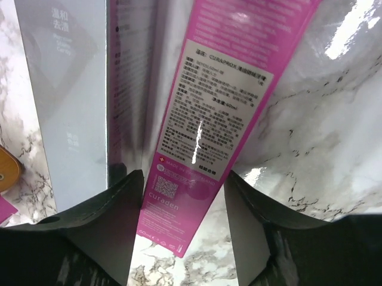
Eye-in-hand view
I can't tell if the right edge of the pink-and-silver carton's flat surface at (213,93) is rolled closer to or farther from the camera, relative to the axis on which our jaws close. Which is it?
Closer to the camera.

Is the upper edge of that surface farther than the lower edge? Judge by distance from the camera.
No.

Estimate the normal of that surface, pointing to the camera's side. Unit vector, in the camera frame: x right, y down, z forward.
[-0.27, 0.44, -0.86]

